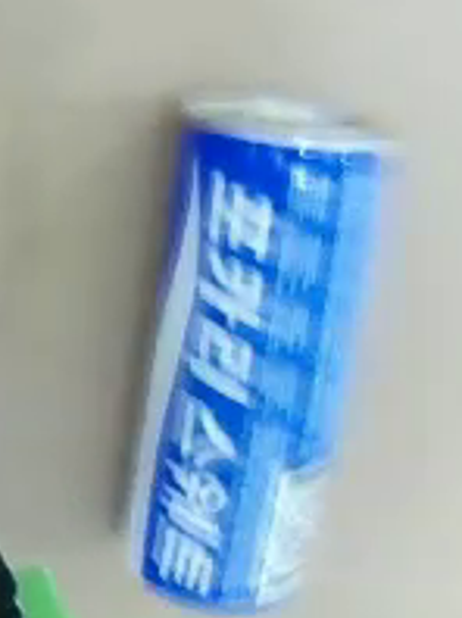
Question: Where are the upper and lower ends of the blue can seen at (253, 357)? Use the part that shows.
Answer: (290, 102) and (200, 608)

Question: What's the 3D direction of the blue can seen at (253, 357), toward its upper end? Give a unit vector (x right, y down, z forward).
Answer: (0.16, -0.94, -0.30)

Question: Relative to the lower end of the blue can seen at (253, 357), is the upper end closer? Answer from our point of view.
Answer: Yep.

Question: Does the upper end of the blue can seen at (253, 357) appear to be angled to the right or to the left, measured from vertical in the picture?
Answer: Right.

